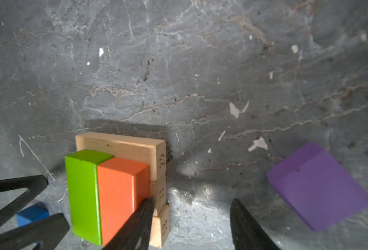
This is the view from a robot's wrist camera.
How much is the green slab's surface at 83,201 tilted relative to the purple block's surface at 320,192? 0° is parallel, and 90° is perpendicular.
1 degree

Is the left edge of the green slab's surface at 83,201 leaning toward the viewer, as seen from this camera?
no

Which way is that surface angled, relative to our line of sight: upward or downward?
down

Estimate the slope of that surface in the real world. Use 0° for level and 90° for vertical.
1 degree

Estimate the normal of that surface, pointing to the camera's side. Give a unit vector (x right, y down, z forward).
(-0.36, 0.14, -0.92)

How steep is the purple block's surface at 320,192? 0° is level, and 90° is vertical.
0 degrees

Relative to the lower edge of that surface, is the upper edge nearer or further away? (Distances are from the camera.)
nearer

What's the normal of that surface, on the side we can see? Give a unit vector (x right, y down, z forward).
(-0.35, 0.14, -0.93)

